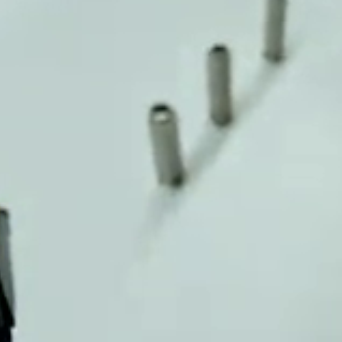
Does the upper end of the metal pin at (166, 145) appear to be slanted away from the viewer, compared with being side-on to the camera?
no
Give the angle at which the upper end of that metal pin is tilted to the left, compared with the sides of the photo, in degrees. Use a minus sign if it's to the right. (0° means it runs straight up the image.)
8
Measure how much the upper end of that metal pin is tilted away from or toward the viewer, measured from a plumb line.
1° away
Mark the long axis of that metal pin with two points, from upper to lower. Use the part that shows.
(160, 104) and (172, 186)
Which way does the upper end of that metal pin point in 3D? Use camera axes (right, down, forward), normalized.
x=-0.08, y=-0.62, z=-0.78
